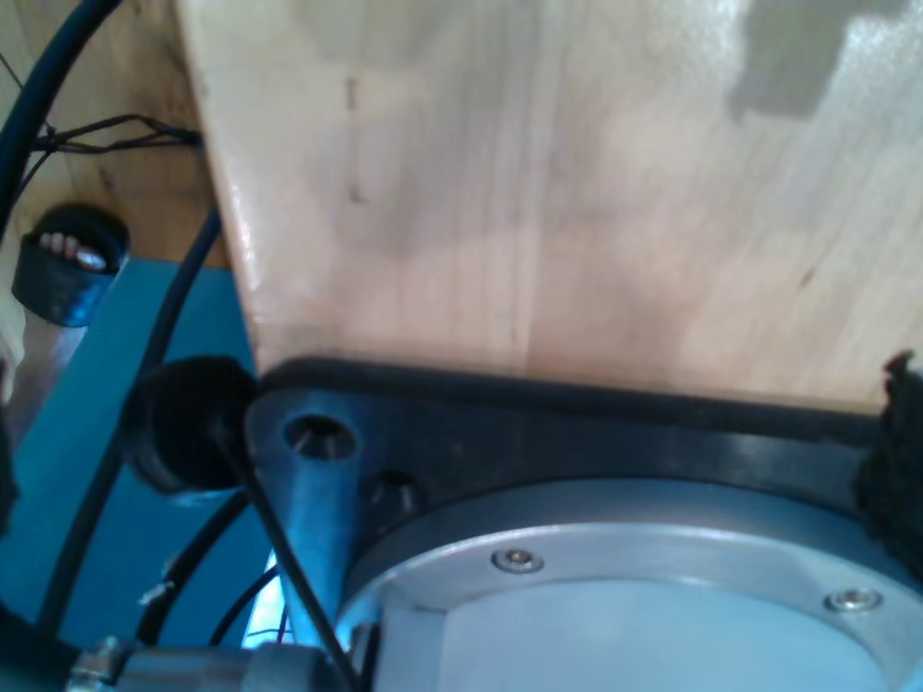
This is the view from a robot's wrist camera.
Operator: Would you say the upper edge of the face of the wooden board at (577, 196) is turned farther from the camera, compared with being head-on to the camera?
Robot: no
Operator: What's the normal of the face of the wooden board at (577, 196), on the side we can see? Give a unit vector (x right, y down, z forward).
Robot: (-0.12, 0.71, -0.70)
